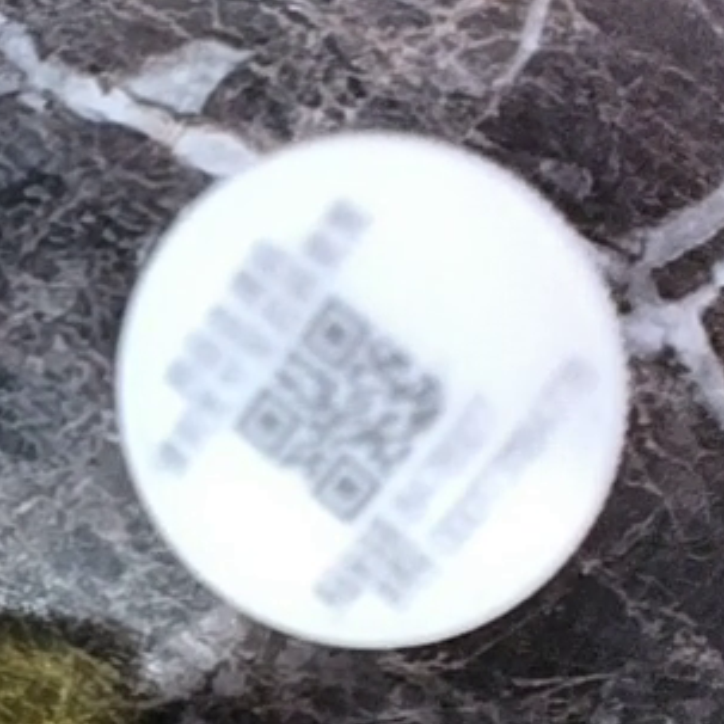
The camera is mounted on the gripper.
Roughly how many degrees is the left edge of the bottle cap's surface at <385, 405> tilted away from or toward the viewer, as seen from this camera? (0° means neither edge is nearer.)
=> Away from the viewer by 7 deg
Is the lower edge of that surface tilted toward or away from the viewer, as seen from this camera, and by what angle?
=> Away from the viewer by 7 deg
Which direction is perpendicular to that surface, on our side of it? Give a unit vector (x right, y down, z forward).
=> x=-0.15, y=0.07, z=-0.99
